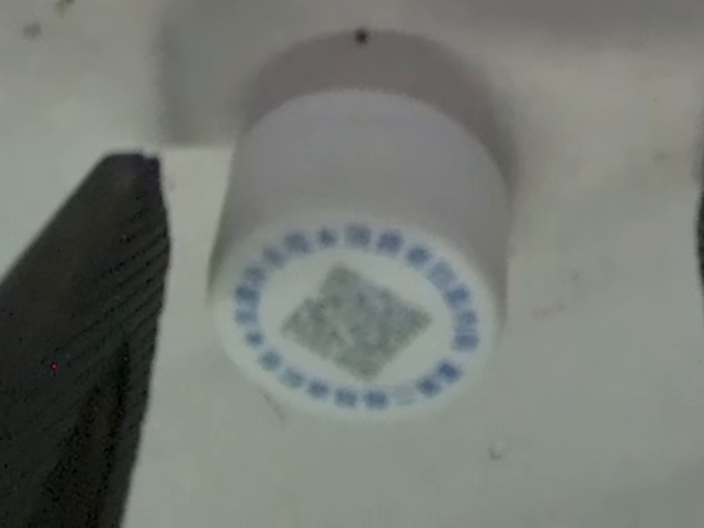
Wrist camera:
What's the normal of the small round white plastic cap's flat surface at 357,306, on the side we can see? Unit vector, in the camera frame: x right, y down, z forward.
x=-0.10, y=0.76, z=-0.64
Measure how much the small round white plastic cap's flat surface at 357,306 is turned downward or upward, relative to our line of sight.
Down by 52°
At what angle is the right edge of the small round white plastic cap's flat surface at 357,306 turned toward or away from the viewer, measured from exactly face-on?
Toward by 8°
